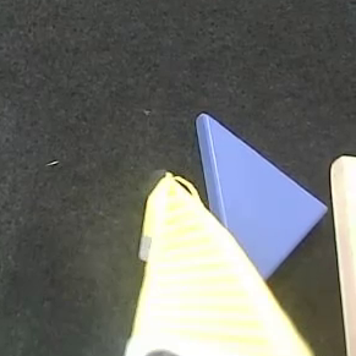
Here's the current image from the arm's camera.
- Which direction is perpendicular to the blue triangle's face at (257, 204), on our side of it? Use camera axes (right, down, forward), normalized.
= x=0.28, y=-0.43, z=-0.86
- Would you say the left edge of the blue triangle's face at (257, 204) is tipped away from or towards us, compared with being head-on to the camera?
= towards us
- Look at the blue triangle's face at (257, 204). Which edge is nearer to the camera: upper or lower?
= the lower edge
